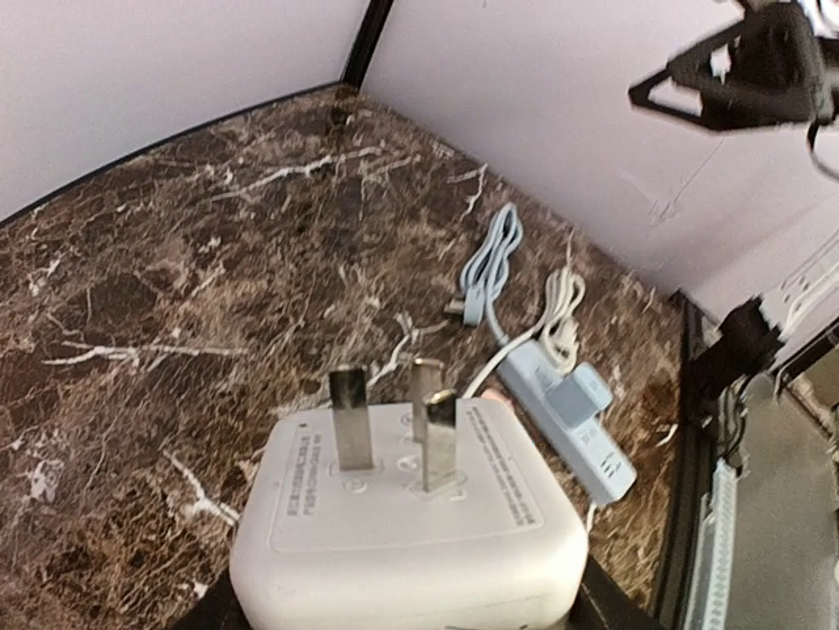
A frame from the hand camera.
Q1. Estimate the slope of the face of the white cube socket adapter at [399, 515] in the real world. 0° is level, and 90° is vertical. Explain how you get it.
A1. Normal (right, down, forward): (0.00, -0.95, -0.32)
Up: (0.37, -0.61, -0.70)
Result: 37 degrees.

